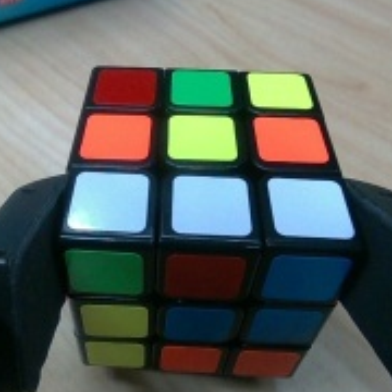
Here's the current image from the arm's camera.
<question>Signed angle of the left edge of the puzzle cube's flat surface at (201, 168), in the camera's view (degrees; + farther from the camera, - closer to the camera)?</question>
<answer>-7</answer>
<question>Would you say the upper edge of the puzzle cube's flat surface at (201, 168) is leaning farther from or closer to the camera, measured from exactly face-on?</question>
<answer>farther</answer>
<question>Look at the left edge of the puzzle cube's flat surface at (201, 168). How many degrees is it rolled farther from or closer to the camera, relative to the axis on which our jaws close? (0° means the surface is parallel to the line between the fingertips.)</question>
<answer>1° closer</answer>
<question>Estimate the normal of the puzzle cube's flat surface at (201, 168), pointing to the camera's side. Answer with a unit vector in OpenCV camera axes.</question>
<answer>(0.09, -0.63, -0.77)</answer>
